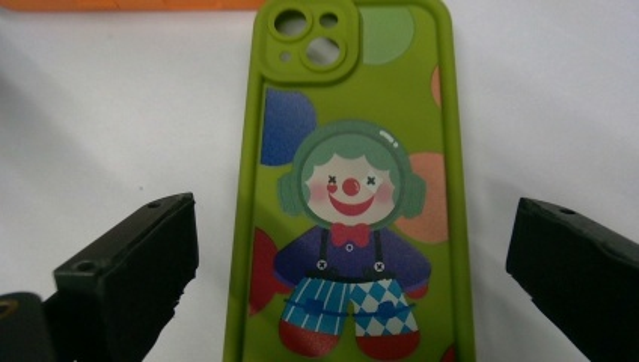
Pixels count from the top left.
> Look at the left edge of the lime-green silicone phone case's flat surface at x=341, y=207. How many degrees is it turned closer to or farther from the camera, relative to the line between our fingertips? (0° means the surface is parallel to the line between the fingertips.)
farther from the camera by 5 degrees
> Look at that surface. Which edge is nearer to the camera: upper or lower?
the lower edge
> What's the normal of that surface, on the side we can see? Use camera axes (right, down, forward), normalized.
[-0.08, -0.22, -0.97]
